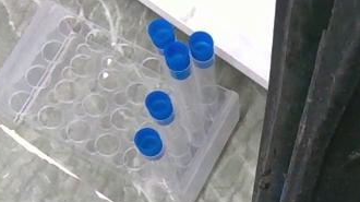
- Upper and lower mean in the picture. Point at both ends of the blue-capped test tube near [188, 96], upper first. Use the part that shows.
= [173, 42] and [201, 146]
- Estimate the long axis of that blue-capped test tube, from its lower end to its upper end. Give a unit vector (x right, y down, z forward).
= (-0.15, -0.56, -0.82)
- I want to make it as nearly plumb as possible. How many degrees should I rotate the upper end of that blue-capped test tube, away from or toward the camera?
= Turn it toward the camera by 8°.
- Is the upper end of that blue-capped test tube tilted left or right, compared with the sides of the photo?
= Left.
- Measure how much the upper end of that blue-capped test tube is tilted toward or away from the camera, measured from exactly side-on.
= Toward by 55°.
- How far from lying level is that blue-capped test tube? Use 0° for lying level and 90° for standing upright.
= 82°.
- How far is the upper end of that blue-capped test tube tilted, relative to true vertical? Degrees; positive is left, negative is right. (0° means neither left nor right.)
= 0
